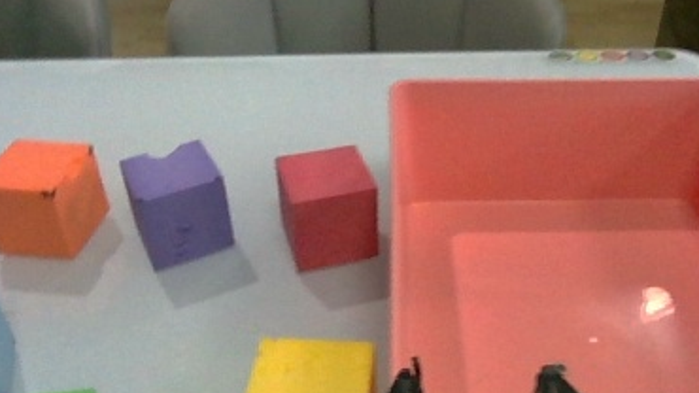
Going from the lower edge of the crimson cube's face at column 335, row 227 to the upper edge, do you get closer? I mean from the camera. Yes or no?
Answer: yes
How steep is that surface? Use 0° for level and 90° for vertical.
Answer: 88°
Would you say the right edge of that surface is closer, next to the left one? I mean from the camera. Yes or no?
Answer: no
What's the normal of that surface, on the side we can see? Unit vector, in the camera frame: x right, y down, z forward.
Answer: (0.23, 0.58, -0.78)
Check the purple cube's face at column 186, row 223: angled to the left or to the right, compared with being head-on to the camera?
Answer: to the right
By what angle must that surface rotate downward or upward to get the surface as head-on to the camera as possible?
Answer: turn it 38° upward
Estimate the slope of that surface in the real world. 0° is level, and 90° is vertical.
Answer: 86°
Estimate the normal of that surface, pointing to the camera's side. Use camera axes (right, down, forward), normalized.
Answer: (0.43, 0.56, -0.70)
